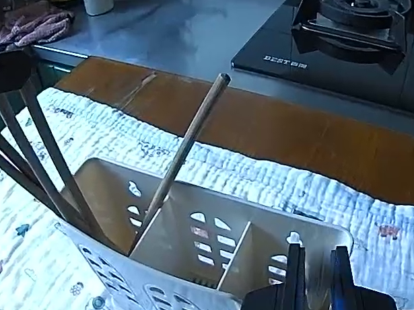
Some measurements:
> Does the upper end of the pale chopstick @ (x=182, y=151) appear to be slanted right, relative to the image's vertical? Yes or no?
Yes.
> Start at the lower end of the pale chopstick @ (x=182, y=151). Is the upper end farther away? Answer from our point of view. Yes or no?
No.
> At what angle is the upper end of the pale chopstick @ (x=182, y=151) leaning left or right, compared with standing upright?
31° right.
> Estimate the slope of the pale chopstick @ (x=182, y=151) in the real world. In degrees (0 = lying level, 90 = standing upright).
59°.
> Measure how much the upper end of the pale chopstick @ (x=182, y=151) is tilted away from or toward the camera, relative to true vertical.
1° away.
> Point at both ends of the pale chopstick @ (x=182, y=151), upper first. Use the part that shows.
(x=225, y=73) and (x=143, y=230)
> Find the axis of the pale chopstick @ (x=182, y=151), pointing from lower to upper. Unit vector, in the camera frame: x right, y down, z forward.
(0.42, -0.72, -0.54)
